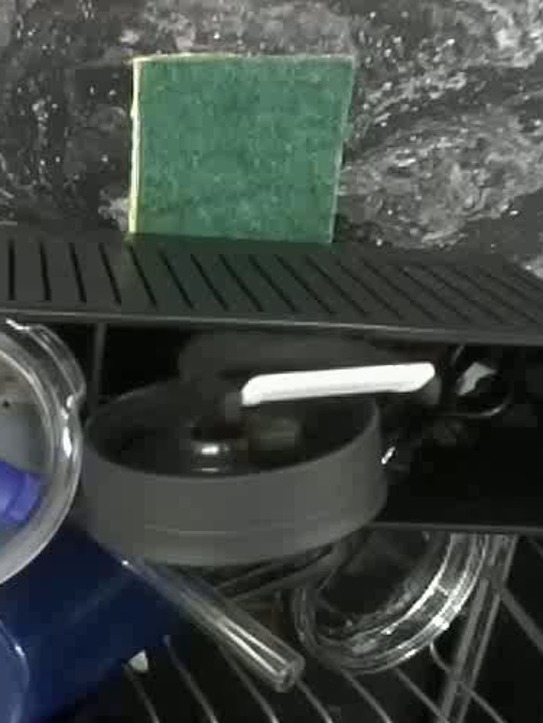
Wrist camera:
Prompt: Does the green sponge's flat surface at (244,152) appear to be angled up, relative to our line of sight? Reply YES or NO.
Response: NO

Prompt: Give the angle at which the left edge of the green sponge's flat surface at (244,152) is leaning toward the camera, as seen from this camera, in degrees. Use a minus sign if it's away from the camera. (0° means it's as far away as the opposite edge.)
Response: 11

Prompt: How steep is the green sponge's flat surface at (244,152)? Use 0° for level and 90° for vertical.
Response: 2°

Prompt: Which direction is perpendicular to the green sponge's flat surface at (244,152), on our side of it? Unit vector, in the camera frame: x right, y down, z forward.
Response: (0.21, 0.34, -0.92)

